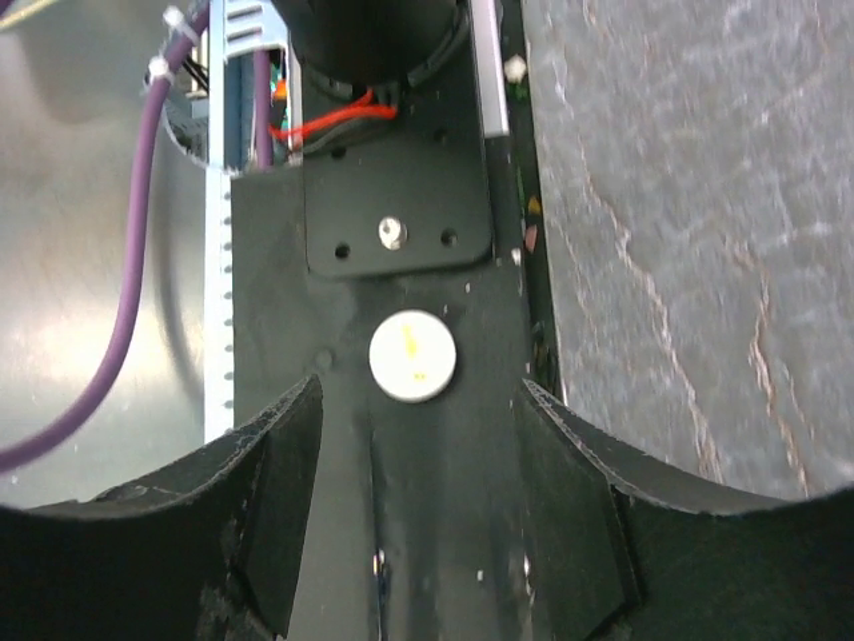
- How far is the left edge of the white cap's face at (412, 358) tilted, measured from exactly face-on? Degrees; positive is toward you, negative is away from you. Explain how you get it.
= Normal (right, down, forward): (-0.17, -0.15, -0.97)
Result: -11
